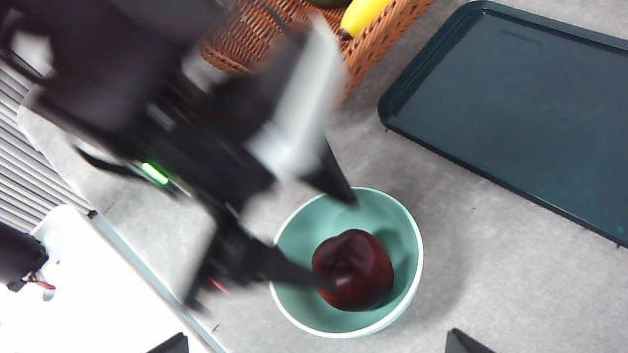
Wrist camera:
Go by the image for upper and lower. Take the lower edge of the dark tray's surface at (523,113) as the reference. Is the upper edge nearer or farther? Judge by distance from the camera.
farther
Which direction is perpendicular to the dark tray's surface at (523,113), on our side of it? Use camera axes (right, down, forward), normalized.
x=-0.36, y=-0.51, z=-0.78
